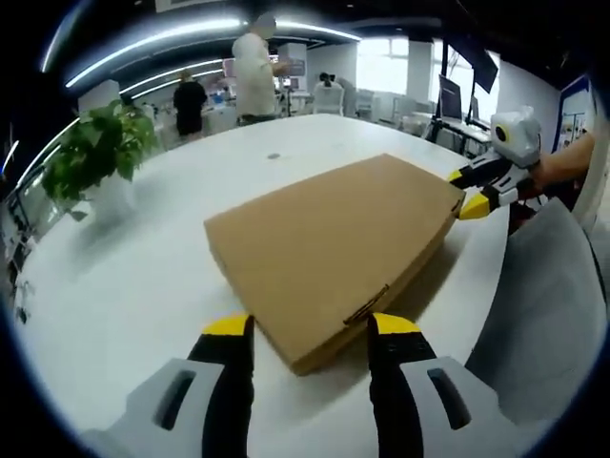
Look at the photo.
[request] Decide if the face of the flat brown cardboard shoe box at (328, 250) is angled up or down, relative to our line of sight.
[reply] up
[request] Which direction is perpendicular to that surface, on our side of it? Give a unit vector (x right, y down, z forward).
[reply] x=-0.01, y=-0.75, z=-0.66
